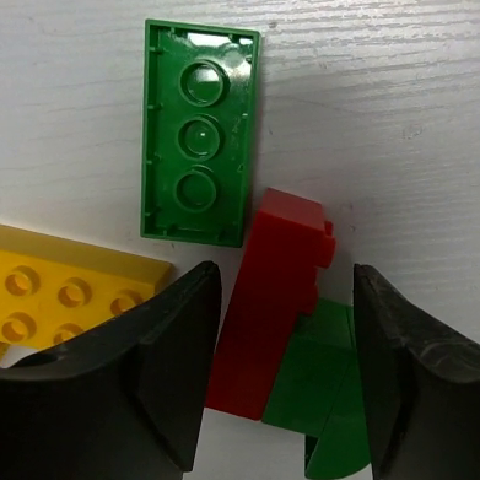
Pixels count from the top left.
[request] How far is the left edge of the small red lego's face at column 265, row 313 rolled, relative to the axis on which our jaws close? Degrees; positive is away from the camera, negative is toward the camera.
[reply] 1
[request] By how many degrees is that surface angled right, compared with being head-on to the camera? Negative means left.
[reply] -6
